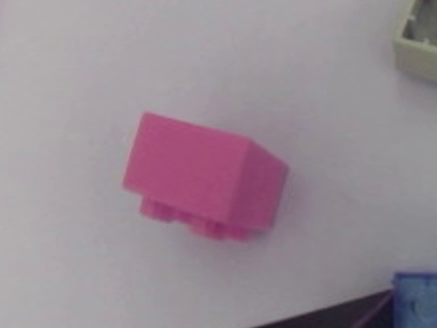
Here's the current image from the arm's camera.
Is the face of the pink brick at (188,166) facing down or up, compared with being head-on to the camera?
Up.
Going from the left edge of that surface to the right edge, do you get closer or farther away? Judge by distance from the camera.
Closer.
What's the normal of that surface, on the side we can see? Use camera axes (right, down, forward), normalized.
[-0.41, -0.18, -0.90]
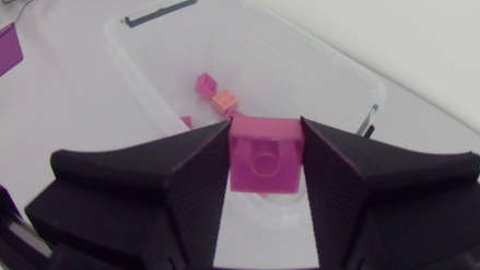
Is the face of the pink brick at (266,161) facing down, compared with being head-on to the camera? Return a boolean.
True
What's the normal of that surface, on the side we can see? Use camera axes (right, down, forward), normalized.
[-0.12, 0.42, -0.90]
